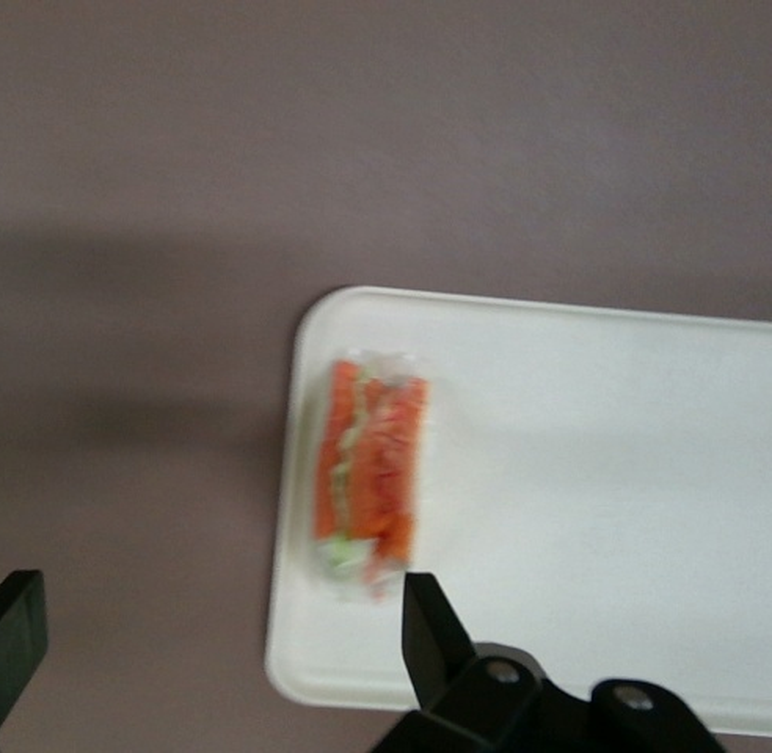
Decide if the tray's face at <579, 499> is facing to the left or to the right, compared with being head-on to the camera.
To the right
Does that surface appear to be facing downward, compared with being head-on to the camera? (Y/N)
Y
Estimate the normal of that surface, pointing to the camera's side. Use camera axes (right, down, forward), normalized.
[0.18, 0.27, -0.95]
